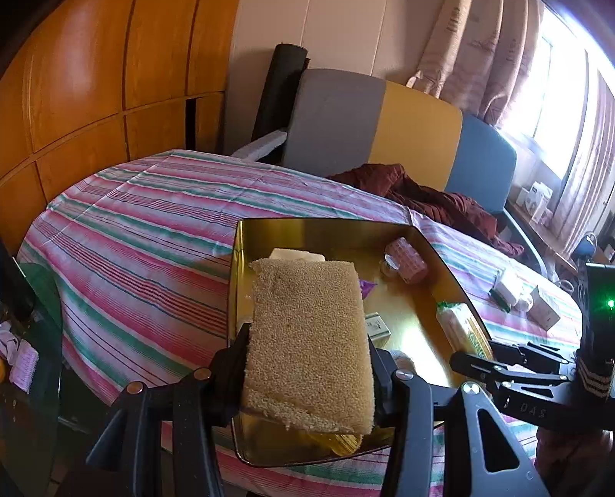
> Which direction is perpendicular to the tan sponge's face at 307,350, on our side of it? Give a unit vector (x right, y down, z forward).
x=0.01, y=-0.71, z=-0.70
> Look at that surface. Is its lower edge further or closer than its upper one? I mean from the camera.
Closer.
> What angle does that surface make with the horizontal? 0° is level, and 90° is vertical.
10°.
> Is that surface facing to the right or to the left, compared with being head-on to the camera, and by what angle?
1° right.
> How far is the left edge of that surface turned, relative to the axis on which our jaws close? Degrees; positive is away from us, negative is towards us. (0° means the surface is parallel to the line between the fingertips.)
1
